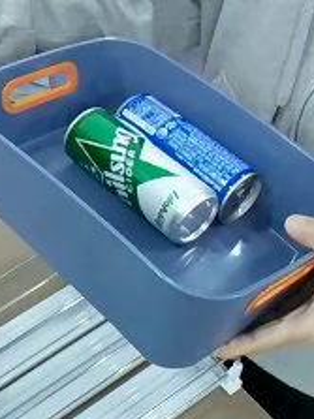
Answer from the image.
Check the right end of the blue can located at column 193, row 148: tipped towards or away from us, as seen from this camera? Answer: Towards.
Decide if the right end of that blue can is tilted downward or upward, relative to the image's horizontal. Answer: Down.
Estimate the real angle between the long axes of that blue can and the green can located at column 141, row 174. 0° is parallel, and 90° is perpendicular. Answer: 3 degrees.
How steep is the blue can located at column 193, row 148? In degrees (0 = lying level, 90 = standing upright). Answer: 4 degrees.
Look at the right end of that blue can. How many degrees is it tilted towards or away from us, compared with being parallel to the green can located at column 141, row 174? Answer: Away by 2 degrees.
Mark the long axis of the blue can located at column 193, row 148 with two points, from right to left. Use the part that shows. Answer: column 256, row 201 and column 128, row 97
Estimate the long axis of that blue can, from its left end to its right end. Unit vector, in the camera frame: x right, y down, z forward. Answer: x=0.67, y=0.61, z=-0.42
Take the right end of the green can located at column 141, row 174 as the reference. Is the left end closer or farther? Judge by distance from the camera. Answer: Farther.
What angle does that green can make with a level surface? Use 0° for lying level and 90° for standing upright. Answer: 1 degree.
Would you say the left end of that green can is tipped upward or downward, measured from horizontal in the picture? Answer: Up.
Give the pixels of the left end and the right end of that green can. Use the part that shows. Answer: column 72, row 122 and column 207, row 228
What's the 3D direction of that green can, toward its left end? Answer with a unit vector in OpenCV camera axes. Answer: x=-0.68, y=-0.57, z=0.45
